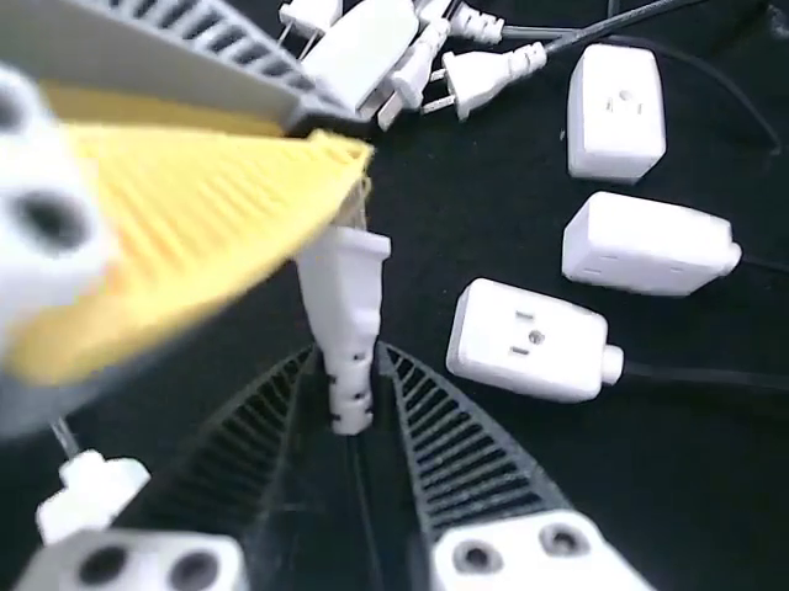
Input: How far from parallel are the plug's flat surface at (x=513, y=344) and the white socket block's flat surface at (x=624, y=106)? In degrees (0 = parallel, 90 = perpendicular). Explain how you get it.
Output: Normal (right, down, forward): [0.11, -0.25, -0.96]
Other normal: [-0.01, -0.30, -0.95]
Result: 7 degrees.
